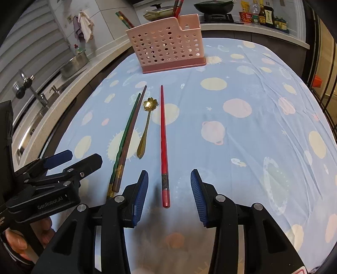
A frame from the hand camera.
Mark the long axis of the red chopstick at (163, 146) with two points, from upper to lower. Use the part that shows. (162, 85) and (166, 208)
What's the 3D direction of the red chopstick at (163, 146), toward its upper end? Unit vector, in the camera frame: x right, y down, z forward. x=-0.05, y=-0.79, z=0.62
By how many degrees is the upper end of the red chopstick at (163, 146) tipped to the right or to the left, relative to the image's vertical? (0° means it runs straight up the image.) Left by 2 deg.
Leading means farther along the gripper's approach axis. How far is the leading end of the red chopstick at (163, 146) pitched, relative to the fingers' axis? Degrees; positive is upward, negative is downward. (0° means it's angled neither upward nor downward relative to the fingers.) 39
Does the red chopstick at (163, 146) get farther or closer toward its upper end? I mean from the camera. Farther.
